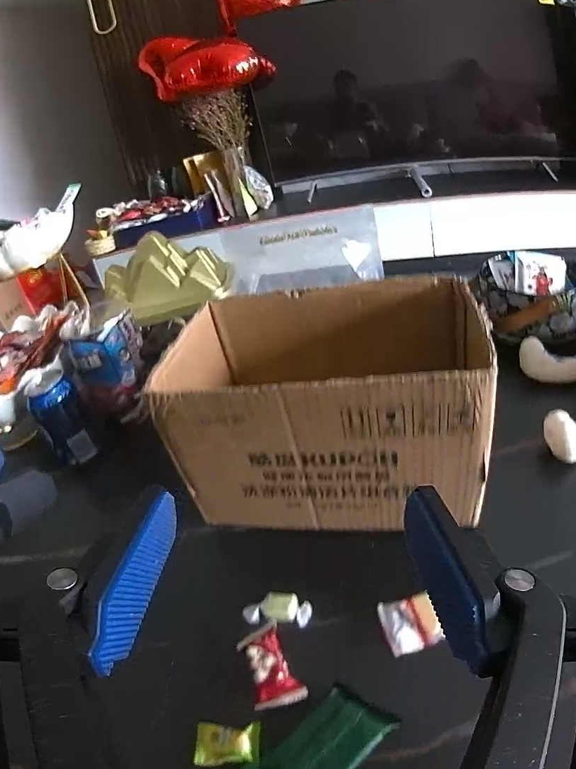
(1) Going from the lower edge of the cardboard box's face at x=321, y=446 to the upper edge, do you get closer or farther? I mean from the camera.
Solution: closer
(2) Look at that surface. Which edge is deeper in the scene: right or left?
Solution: the left edge
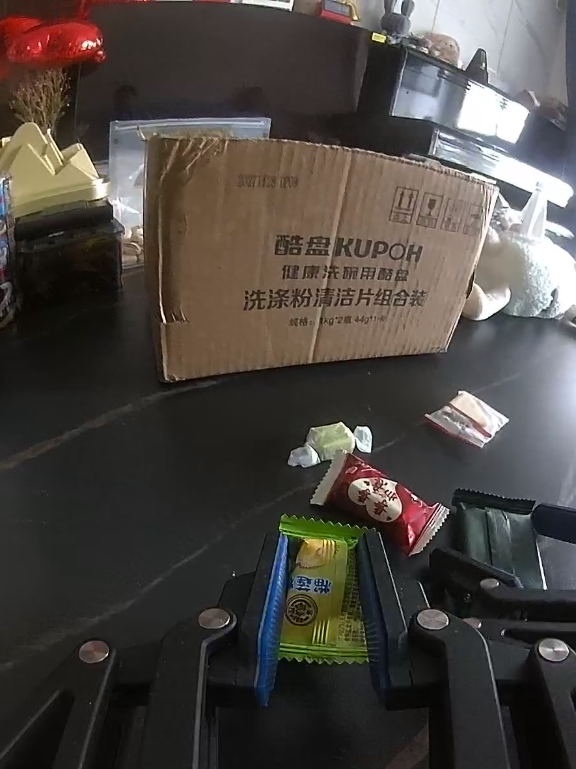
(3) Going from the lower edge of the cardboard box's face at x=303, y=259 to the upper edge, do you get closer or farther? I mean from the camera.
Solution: closer
